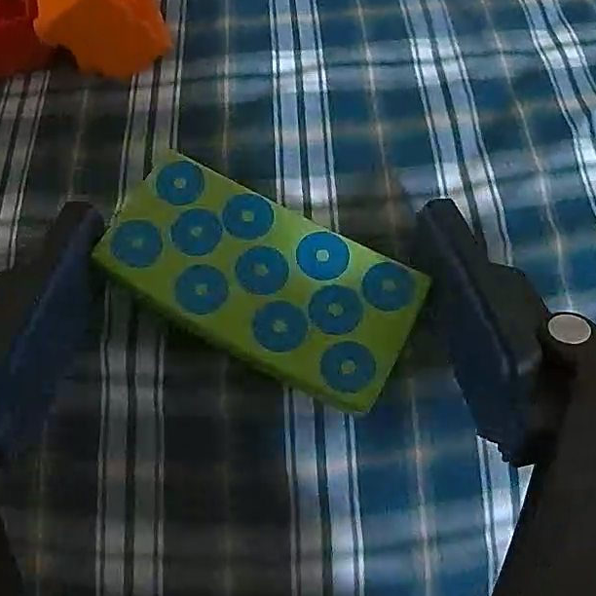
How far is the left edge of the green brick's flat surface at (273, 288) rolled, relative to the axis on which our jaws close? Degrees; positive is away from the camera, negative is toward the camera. 2
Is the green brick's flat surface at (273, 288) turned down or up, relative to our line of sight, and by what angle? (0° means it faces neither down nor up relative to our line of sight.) Up by 15°.
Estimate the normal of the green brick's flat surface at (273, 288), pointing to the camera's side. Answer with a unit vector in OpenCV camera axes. x=0.02, y=-0.25, z=-0.97
